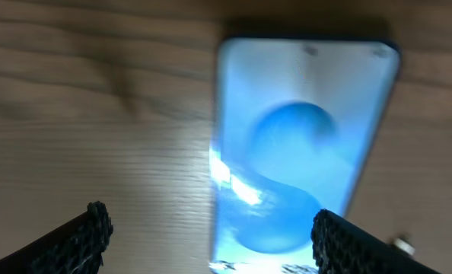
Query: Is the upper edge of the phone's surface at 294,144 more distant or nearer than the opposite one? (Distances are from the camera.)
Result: nearer
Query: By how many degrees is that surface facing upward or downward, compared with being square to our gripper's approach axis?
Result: downward by 1°
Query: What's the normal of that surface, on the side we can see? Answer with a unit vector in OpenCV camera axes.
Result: [0.00, 0.46, -0.89]
